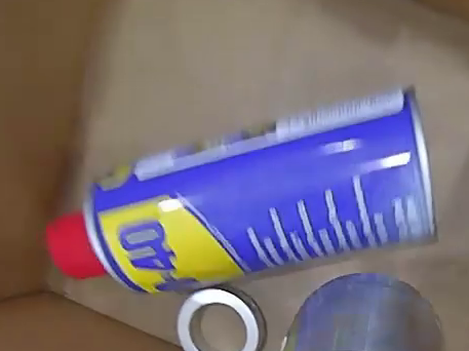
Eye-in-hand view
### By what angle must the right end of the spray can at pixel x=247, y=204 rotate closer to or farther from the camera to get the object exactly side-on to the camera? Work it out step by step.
Ends: right x=428, y=160; left x=50, y=254
Axis, left to right (right, down, forward): (0.91, -0.27, -0.33)
Result: Turn it farther from the camera by 21°.

